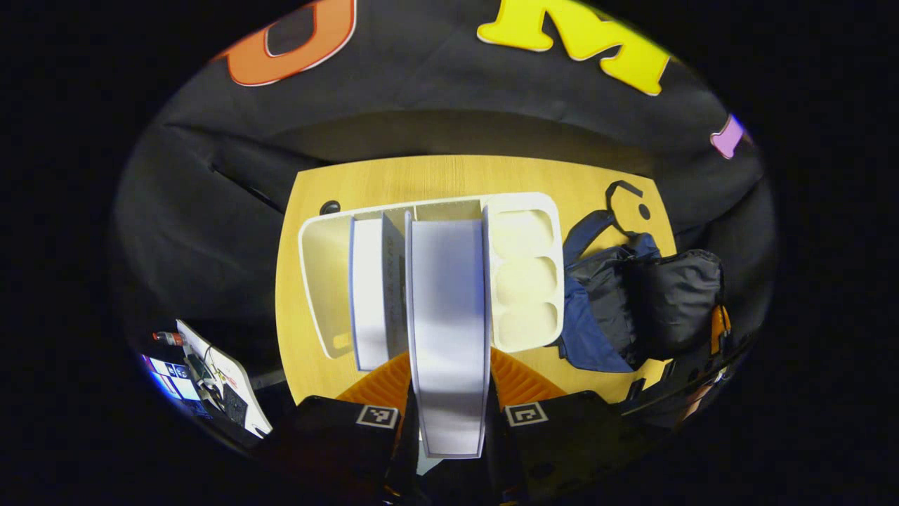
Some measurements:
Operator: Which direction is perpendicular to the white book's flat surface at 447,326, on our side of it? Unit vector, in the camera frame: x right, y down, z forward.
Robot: (0.00, -0.17, -0.99)
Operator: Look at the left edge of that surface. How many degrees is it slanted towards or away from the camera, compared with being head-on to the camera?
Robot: 1 deg away
